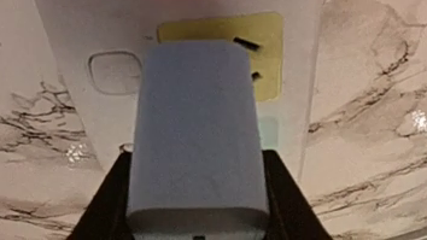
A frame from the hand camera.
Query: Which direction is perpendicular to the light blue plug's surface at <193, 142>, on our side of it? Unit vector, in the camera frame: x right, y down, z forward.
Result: (0.02, -0.58, -0.81)
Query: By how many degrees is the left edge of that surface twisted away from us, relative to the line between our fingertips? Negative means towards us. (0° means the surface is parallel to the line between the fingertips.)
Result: -1
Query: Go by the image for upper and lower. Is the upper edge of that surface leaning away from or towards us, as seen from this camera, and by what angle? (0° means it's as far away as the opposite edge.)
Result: 32 degrees away from us.
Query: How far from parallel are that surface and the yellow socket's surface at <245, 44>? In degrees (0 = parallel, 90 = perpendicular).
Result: 85 degrees.
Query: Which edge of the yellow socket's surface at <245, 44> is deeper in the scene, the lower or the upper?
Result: The lower edge.
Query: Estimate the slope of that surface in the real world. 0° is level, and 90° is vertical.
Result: 1 degree.
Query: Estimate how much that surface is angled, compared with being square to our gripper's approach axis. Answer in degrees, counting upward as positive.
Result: -2
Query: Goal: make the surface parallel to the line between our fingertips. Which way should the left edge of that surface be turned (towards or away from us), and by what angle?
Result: Turn it 2 degrees away from us.
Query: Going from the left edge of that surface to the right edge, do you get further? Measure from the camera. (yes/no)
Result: Yes.
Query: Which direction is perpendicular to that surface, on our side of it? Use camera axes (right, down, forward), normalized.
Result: (0.07, 0.76, -0.65)
